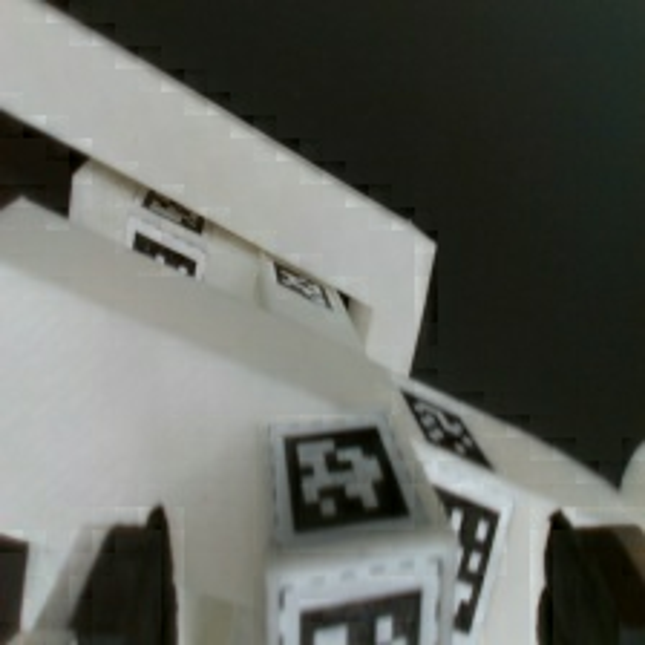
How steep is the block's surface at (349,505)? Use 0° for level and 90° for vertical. 88°
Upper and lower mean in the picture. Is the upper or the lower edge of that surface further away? upper
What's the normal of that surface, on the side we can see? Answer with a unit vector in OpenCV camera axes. [0.03, -0.95, -0.30]
